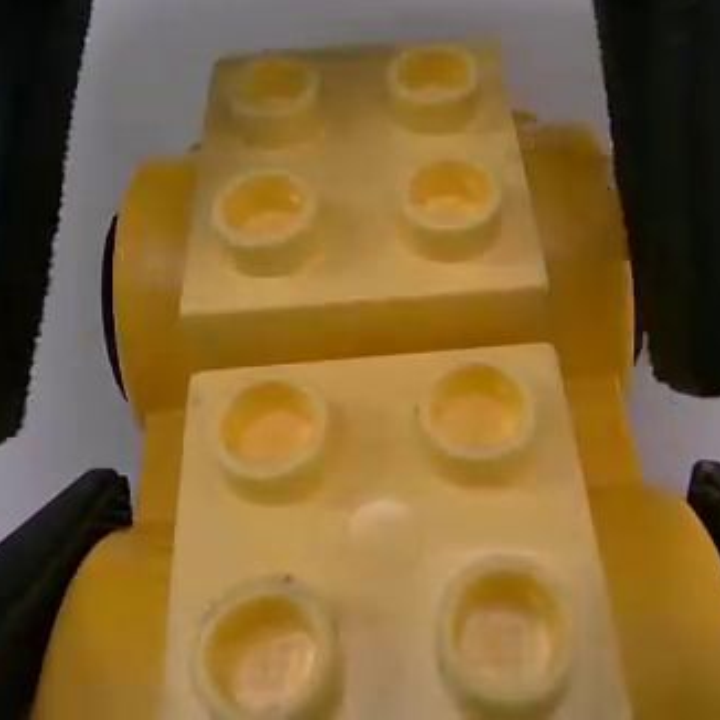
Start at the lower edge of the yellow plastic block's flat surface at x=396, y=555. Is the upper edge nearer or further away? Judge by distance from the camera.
further away
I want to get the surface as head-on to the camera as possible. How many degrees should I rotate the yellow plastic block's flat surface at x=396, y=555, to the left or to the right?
turn it right by 6°
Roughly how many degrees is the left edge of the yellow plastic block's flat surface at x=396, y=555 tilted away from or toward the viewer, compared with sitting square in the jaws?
away by 5°
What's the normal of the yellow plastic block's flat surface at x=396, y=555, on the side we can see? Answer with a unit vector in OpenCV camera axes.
x=-0.13, y=-0.47, z=-0.87
